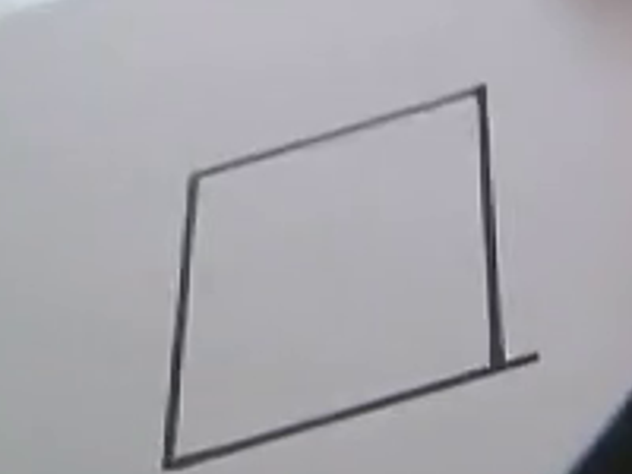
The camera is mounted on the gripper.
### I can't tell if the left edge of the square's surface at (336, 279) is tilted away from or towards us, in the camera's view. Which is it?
Away from us

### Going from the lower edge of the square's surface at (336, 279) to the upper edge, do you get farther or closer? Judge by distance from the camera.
Farther

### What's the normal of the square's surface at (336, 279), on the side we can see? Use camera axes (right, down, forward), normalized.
[-0.51, -0.47, -0.72]

